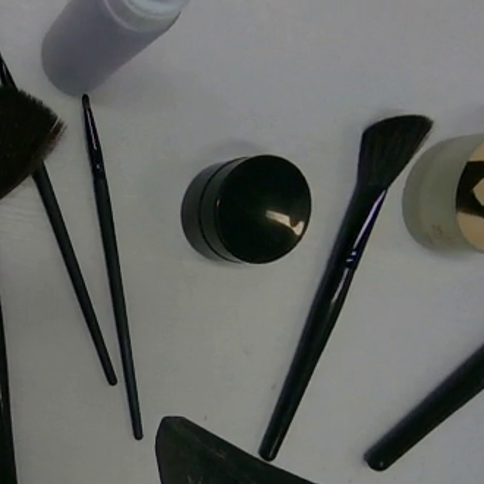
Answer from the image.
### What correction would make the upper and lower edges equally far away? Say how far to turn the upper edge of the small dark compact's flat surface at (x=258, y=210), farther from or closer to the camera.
0 degrees

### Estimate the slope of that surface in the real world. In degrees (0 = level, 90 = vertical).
1 degree

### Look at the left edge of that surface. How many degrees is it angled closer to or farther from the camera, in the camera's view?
Closer by 33 degrees

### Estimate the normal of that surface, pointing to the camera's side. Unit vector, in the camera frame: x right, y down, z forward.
[0.53, 0.04, -0.85]

